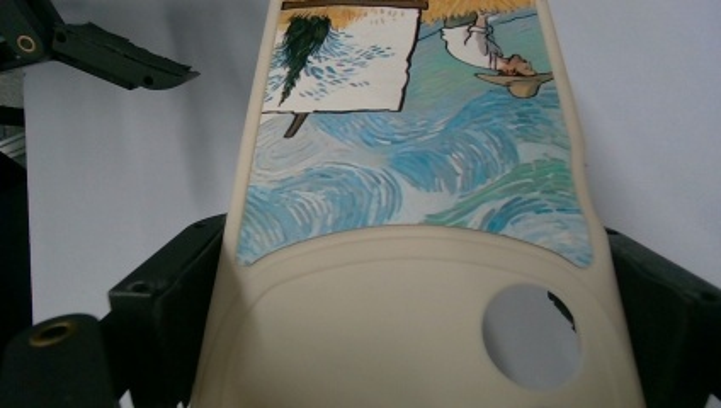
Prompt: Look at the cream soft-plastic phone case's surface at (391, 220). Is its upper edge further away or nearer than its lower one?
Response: further away

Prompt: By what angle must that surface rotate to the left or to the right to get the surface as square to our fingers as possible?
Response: turn it 6° right

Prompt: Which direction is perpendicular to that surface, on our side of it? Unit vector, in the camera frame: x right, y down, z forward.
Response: x=-0.08, y=-0.37, z=-0.93

